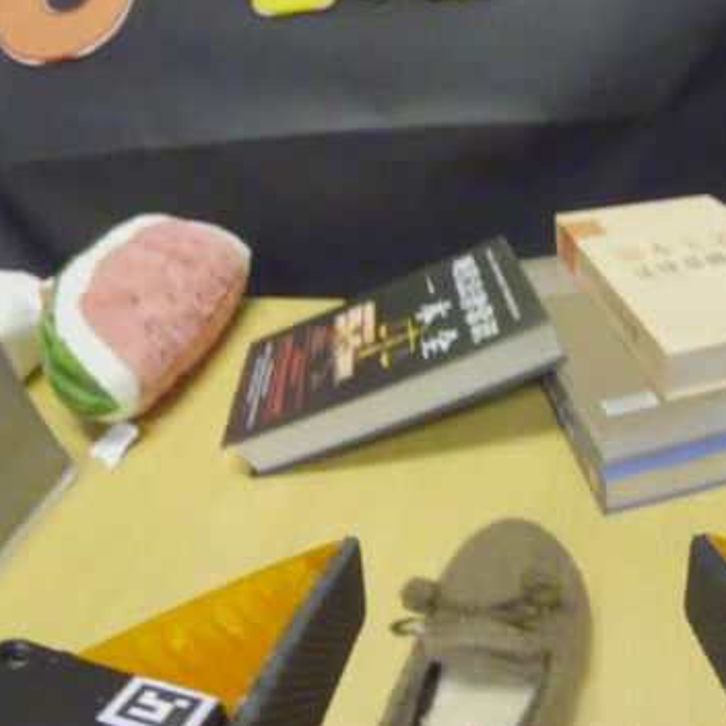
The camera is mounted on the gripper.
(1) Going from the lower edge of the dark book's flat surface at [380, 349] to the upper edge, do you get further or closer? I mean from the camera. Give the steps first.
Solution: Normal (right, down, forward): (-0.49, -0.71, -0.51)
Result: Further
